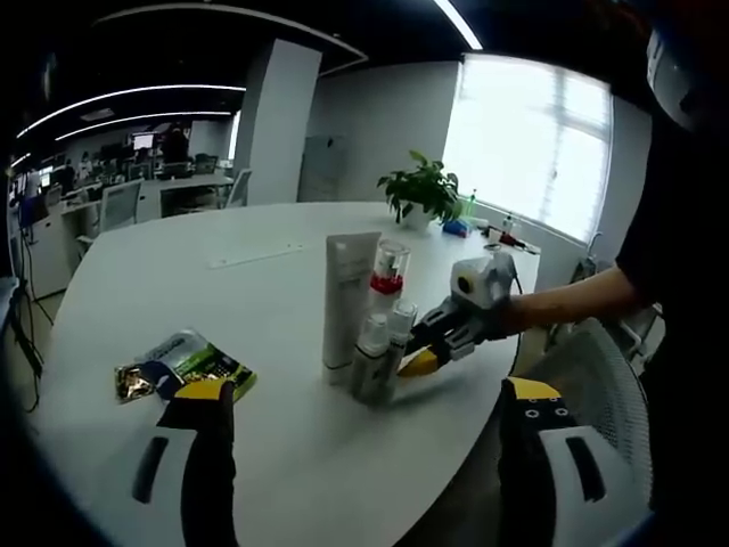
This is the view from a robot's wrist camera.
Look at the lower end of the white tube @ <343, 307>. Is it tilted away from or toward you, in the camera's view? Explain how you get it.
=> Ends: lower <334, 384>; upper <353, 229>
Axis, upper to lower (right, down, forward): (-0.15, 0.91, 0.39)
Result: Away.
